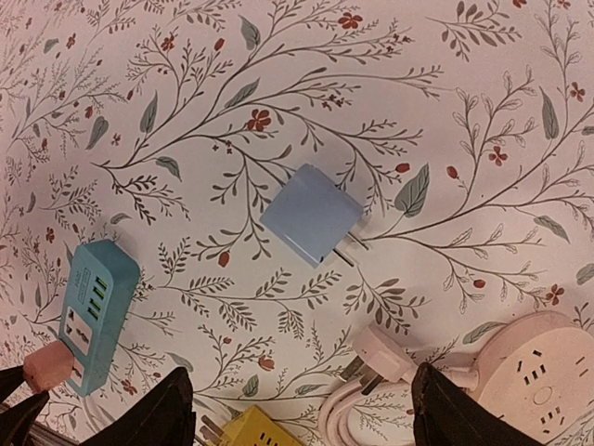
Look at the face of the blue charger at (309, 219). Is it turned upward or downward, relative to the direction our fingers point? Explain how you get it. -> Normal (right, down, forward): (-0.20, 0.07, -0.98)
Fingers: (0.00, -0.42, 0.91)
Result: Upward
